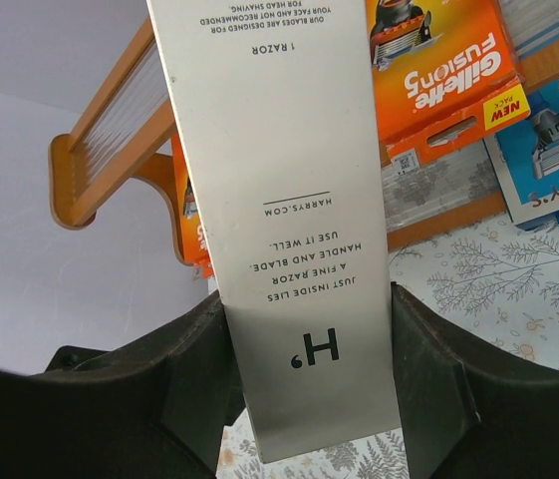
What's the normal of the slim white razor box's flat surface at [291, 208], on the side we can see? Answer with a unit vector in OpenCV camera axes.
[0.05, 0.25, -0.97]
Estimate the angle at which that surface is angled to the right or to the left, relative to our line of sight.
4° to the right.
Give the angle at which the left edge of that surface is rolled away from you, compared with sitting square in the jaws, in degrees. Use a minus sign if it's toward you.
-9
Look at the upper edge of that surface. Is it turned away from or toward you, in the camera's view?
Toward me.
